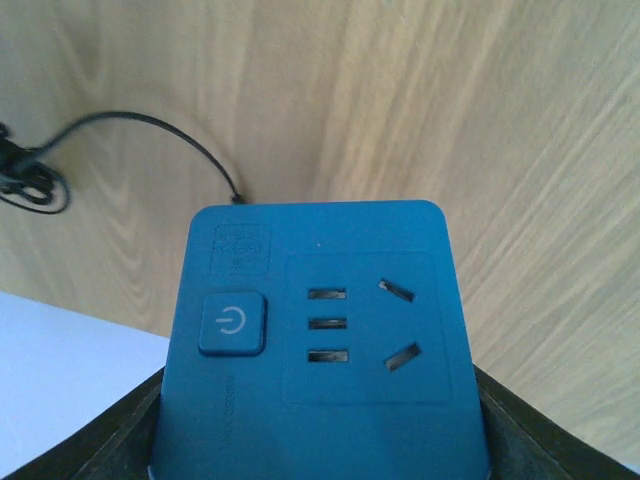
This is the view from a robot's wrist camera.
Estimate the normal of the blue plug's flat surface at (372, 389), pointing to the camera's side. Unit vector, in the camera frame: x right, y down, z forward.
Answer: (-0.04, -0.48, -0.87)
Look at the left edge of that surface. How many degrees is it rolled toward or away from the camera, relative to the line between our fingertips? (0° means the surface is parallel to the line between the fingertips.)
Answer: Away from the camera by 2 degrees
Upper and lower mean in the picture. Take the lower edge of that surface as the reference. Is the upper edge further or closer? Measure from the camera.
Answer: Further
